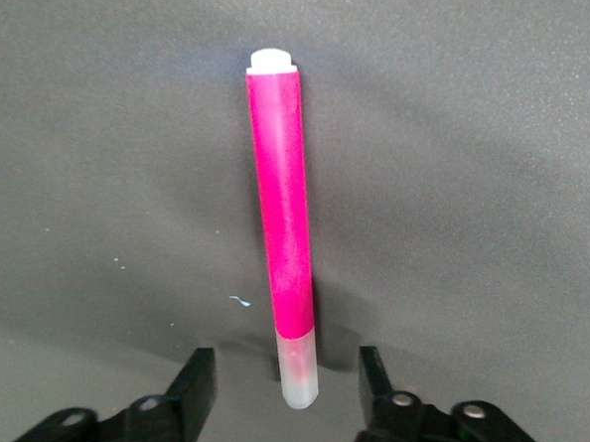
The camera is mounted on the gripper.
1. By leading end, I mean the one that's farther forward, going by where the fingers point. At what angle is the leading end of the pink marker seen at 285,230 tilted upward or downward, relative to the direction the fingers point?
Down by 71°.
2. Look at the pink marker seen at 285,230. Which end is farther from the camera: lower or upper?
Lower.
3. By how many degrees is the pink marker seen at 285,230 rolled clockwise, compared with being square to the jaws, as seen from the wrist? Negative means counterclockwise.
-2
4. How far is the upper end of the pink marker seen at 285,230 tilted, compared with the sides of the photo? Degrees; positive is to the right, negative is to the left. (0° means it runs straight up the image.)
-5
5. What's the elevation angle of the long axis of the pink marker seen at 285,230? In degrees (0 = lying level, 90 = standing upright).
1°.
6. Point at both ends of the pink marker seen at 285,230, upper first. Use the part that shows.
269,48 and 301,408
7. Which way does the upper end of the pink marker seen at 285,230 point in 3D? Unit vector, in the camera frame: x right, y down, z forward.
[-0.07, -0.93, -0.37]
